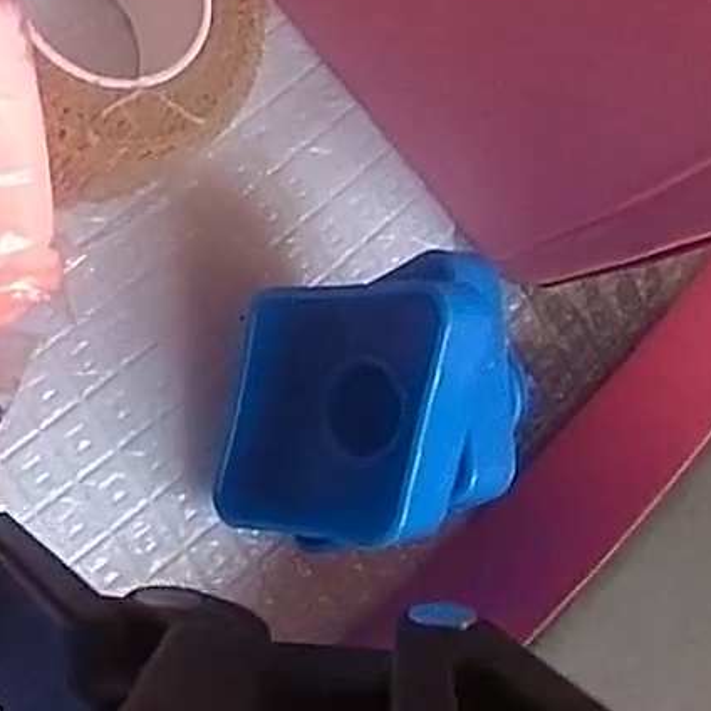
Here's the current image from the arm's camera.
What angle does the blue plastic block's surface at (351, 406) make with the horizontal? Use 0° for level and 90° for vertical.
68 deg
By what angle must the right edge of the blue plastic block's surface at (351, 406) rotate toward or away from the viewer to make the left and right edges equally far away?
Turn it 37 deg away from the viewer
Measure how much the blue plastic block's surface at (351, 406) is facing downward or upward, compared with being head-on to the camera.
1 deg upward
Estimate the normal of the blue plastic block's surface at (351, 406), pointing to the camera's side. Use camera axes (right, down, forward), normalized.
x=-0.61, y=-0.04, z=-0.79
